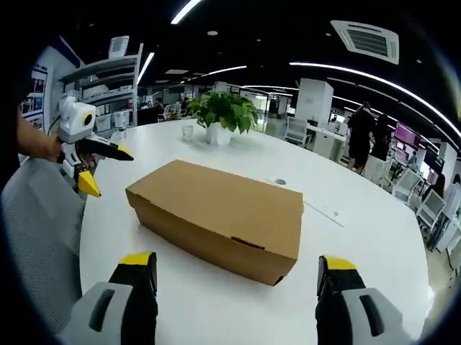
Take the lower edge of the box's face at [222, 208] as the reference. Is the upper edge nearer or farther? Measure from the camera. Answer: farther
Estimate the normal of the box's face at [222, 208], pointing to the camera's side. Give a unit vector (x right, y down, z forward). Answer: [0.08, -0.89, -0.44]
